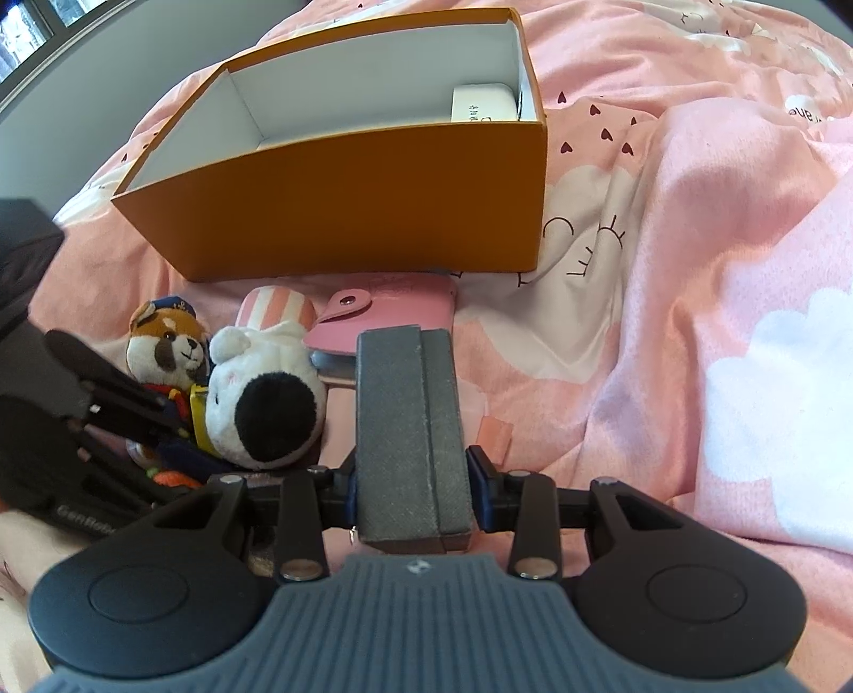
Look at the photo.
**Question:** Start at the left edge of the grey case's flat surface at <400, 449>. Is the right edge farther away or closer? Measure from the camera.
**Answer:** Closer.

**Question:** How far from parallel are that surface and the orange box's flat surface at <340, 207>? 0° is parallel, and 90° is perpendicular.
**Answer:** 84 degrees.

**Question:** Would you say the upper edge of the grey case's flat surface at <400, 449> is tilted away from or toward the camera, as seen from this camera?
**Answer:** Away.

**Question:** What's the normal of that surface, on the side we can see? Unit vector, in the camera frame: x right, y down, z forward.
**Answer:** (-0.08, -0.52, -0.85)

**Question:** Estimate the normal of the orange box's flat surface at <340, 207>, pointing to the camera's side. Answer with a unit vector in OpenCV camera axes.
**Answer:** (-0.10, 0.90, -0.42)

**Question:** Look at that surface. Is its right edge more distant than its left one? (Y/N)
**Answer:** N

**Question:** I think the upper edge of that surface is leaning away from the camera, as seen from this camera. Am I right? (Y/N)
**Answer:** N

